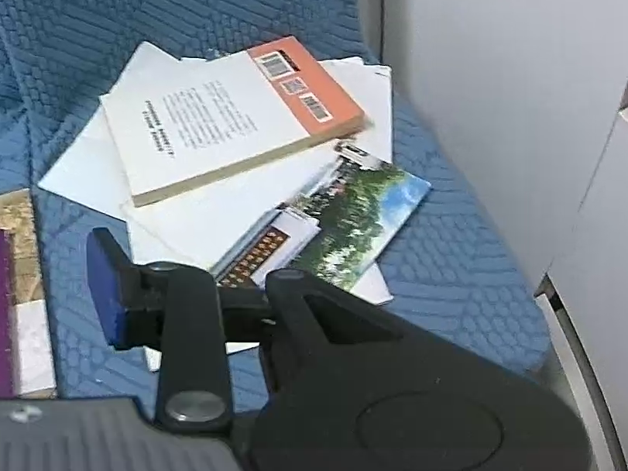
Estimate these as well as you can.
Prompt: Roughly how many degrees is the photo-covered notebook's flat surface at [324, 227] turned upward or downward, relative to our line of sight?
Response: Up by 38 degrees

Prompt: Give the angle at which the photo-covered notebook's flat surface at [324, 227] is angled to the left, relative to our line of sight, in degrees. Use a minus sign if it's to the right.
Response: 0

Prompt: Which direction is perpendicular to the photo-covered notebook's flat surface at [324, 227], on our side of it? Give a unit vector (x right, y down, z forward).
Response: x=0.00, y=-0.61, z=-0.79

